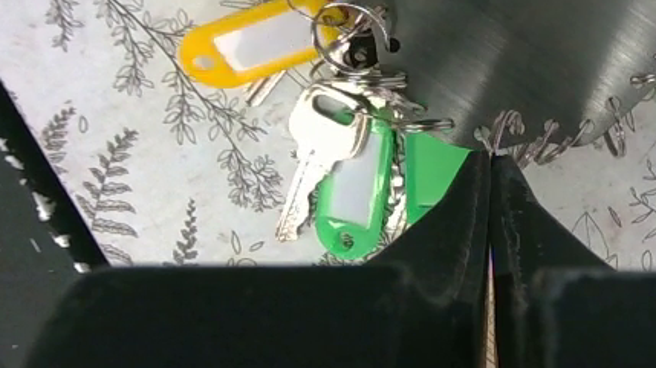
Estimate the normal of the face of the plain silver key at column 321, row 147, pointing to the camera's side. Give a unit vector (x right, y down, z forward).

[-0.41, 0.32, -0.85]

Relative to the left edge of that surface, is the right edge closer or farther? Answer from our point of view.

closer

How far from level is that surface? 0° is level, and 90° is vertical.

12 degrees

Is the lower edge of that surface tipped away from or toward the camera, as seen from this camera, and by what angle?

away by 17 degrees

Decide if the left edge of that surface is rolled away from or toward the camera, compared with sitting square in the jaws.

away

